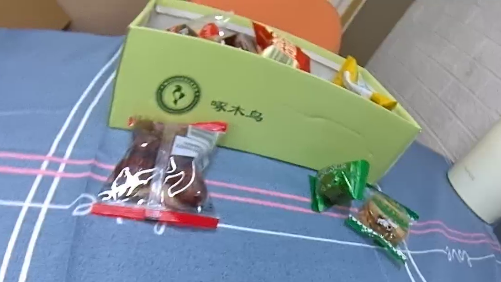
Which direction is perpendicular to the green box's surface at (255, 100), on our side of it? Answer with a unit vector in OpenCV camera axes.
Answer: x=0.14, y=0.55, z=-0.83
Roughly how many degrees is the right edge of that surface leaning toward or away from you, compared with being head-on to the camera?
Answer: Away from me by 10°
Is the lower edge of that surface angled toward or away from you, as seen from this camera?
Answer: Away from me
